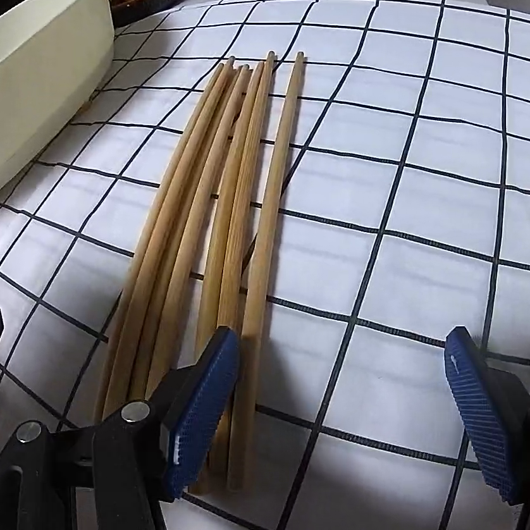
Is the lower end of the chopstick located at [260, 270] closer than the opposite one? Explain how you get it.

Ends: lower [237, 490]; upper [301, 52]
Axis, upper to lower (right, down, forward): [-0.13, 0.86, -0.49]
Result: yes

